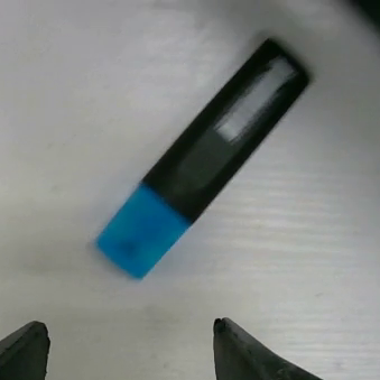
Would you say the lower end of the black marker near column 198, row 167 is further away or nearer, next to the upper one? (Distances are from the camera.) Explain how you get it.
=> Ends: lower column 115, row 263; upper column 293, row 57
Axis, upper to lower (right, down, forward): x=-0.65, y=0.74, z=-0.17
Result: nearer
